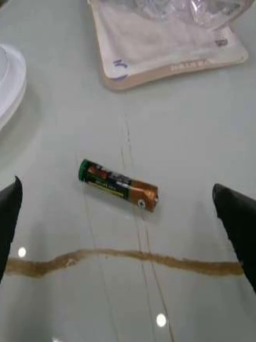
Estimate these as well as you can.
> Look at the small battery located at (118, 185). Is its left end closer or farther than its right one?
Farther.
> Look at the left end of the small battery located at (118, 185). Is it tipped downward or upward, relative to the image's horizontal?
Upward.
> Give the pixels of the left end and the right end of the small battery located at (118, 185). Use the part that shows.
(79, 169) and (158, 201)
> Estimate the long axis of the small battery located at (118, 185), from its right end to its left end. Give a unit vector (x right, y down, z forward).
[-0.93, -0.27, 0.27]
